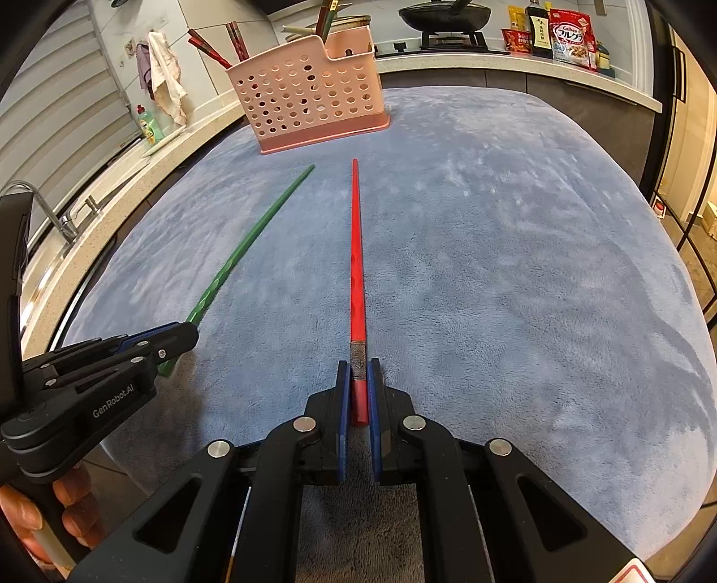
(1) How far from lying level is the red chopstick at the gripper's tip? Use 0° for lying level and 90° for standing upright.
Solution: 1°
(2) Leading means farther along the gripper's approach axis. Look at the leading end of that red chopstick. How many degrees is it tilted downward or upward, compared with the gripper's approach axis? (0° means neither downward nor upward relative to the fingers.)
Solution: Upward by 38°
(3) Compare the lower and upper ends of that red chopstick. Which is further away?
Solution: The upper end
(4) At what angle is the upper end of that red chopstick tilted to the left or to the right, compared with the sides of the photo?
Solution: To the left by 1°
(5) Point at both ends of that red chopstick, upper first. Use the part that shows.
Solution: x=354, y=158 and x=360, y=426
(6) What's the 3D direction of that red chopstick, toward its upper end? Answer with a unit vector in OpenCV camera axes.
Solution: x=-0.02, y=-0.78, z=0.63
